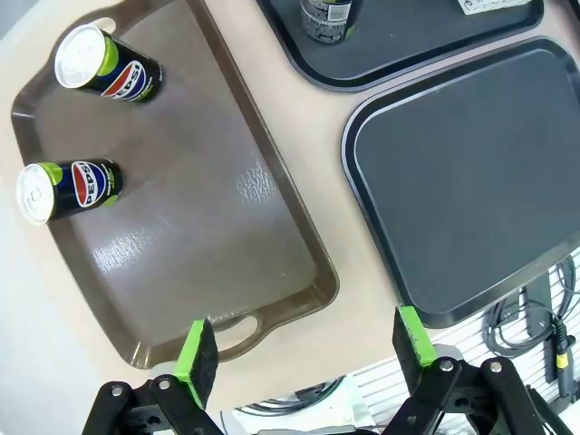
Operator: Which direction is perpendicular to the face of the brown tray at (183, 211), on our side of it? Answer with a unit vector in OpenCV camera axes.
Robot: x=-0.04, y=0.20, z=-0.98
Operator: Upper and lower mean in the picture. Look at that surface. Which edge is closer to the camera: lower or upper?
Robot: Upper.
